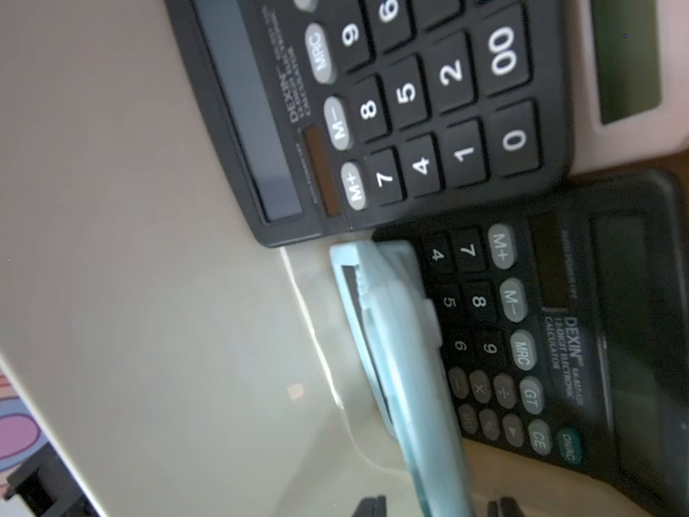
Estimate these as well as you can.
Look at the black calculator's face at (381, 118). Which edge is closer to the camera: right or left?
Right
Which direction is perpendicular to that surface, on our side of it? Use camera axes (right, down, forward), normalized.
(-0.64, 0.28, -0.71)
